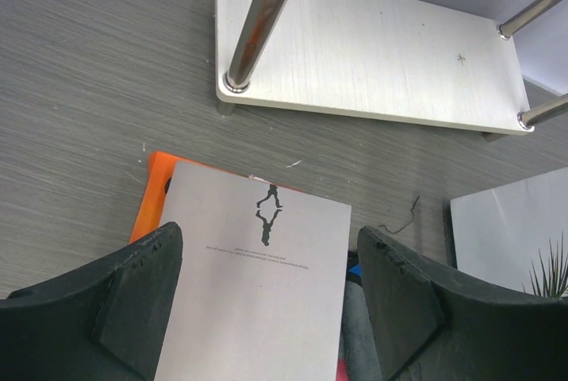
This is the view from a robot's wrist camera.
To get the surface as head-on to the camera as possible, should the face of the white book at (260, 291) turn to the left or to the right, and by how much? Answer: Turn it 16 degrees to the left
